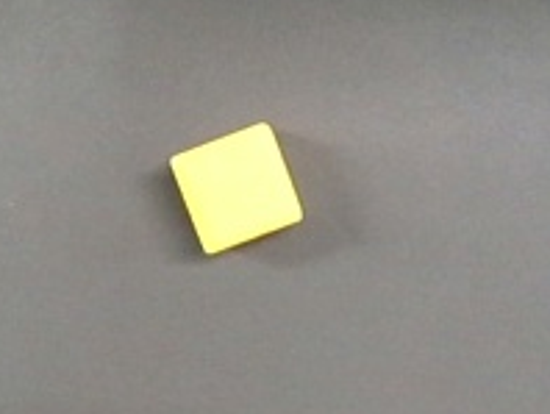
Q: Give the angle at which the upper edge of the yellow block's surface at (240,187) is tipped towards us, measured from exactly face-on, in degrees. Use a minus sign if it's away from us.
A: 1
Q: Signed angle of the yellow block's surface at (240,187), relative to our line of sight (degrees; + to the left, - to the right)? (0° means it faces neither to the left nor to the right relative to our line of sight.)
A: 3
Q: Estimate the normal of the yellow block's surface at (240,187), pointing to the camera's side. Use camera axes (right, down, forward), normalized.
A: x=-0.02, y=0.04, z=-1.00
